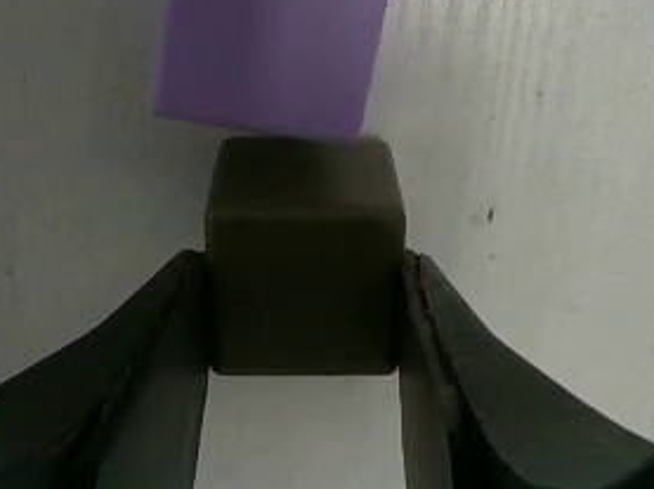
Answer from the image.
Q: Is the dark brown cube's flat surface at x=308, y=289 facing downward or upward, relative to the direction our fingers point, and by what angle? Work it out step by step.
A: Normal (right, down, forward): x=0.07, y=0.42, z=-0.90
Fingers: x=0.02, y=-0.82, z=0.57
Result: Upward by 30°.
